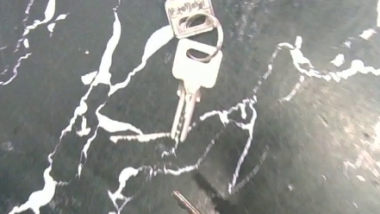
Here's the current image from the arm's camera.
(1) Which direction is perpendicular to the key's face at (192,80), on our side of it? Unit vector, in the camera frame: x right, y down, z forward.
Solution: [-0.20, -0.04, -0.98]
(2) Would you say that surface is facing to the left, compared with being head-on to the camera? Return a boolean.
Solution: true
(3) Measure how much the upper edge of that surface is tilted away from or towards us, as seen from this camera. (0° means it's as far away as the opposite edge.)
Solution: away by 6 degrees
